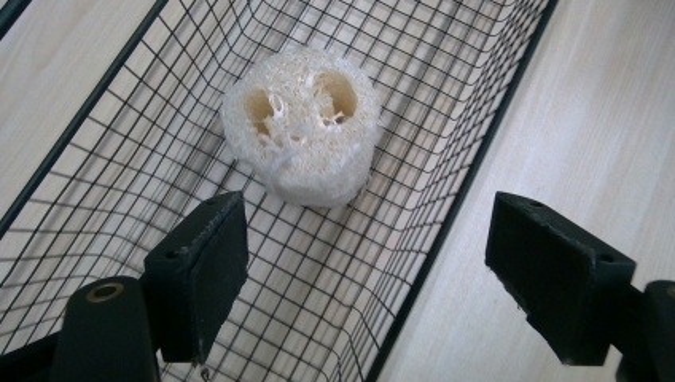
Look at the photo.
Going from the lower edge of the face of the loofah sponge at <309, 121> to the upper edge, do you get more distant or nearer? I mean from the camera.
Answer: More distant
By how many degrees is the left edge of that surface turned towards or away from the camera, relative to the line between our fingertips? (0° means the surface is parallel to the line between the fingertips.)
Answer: 2° towards the camera
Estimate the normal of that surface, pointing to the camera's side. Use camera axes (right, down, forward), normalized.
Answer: x=0.03, y=-0.38, z=-0.93
